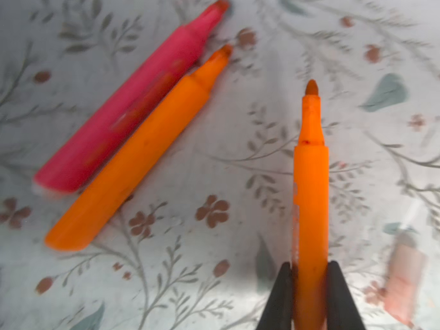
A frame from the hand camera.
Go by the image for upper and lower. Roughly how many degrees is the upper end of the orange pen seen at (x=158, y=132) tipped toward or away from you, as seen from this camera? 12 degrees toward me
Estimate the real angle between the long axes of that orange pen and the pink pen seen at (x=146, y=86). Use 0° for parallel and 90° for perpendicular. 2 degrees
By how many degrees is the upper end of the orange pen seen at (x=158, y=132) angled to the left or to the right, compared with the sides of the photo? 39 degrees to the right
